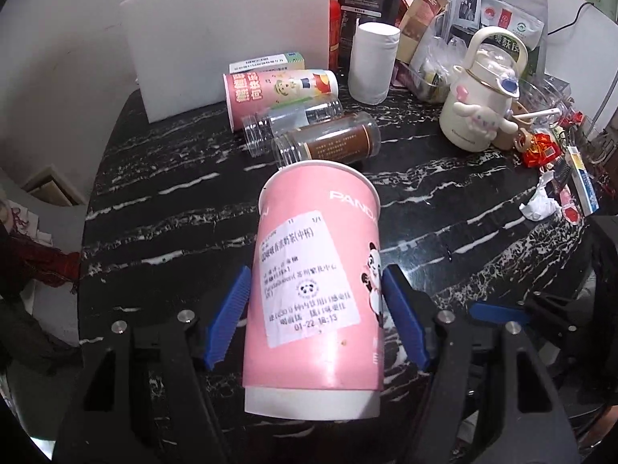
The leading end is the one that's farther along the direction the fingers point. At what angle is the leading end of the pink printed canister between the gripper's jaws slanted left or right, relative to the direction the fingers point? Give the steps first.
Ends: upper column 323, row 160; lower column 308, row 420
Axis, lower to upper (right, down, forward): (0.07, -0.80, 0.59)
Fingers: (0.02, -0.39, 0.92)
Result: 4° right
